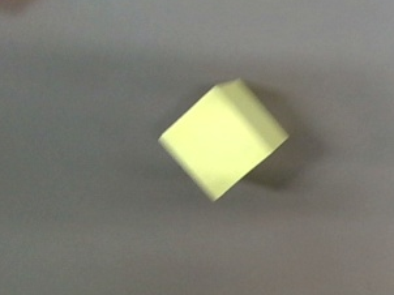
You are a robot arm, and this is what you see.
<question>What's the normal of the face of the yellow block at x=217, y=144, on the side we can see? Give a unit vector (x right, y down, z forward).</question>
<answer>(-0.36, 0.24, -0.90)</answer>
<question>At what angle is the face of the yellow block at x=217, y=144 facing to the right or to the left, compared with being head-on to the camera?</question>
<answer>to the left by 20°</answer>
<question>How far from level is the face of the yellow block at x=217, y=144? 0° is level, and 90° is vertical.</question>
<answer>1°</answer>
